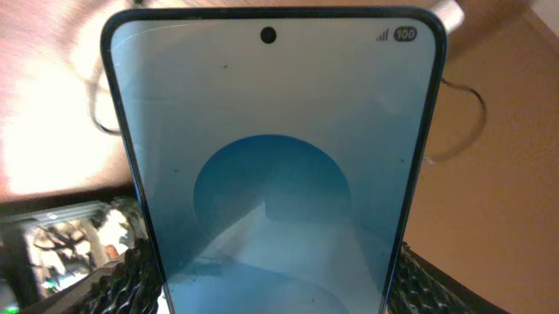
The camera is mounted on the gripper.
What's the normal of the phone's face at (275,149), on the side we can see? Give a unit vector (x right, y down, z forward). x=-0.03, y=0.39, z=-0.92
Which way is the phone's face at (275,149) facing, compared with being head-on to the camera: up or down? down
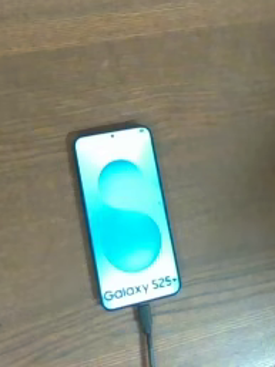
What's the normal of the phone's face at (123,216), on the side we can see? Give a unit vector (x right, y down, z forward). x=0.22, y=-0.03, z=-0.97
